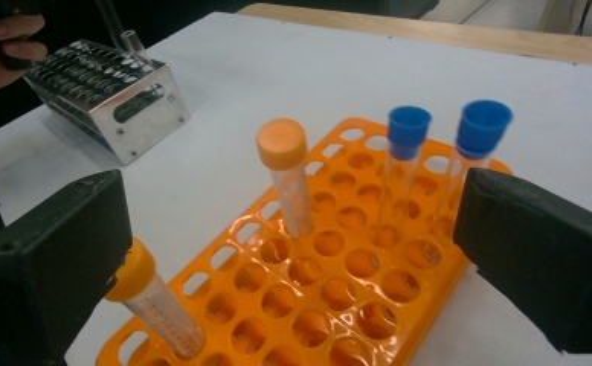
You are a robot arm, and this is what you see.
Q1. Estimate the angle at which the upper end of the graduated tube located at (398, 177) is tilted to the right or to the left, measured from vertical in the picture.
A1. 11° right

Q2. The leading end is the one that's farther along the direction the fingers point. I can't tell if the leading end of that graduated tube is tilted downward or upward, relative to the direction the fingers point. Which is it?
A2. down

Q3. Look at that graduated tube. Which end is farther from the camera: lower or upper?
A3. lower

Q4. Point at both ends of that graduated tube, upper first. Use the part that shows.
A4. (412, 106) and (385, 245)

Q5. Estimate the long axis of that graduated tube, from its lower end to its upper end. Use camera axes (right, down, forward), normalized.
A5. (-0.11, -0.63, -0.77)

